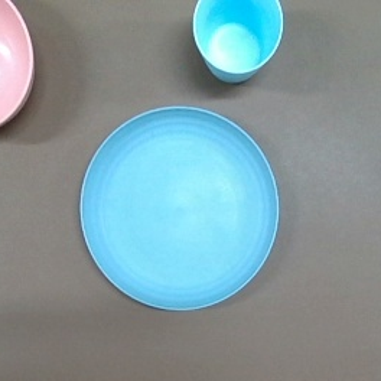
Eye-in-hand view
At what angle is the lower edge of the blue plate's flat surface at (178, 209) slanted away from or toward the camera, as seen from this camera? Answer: Toward by 3°
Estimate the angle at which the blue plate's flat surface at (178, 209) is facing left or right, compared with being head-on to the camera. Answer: Left by 3°
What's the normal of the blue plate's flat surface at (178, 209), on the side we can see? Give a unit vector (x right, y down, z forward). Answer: x=-0.03, y=-0.08, z=-1.00
